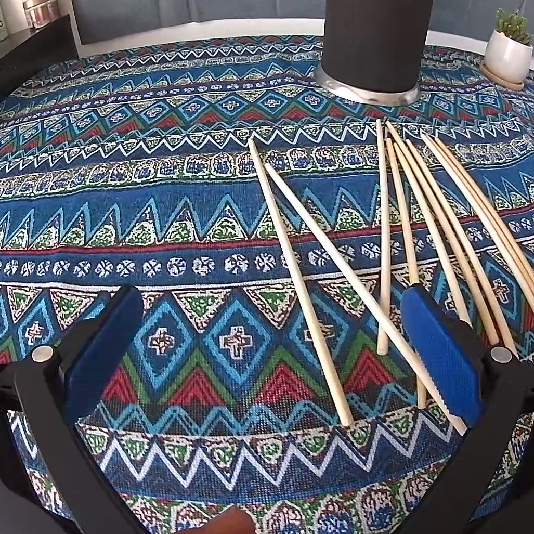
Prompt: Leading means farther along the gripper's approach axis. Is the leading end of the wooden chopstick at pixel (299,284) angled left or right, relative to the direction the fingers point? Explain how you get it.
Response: Ends: upper (249,139); lower (349,426)
Axis, lower to upper (right, down, forward): (-0.23, -0.81, 0.55)
Fingers: (0.00, -0.47, 0.88)
Result: Left.

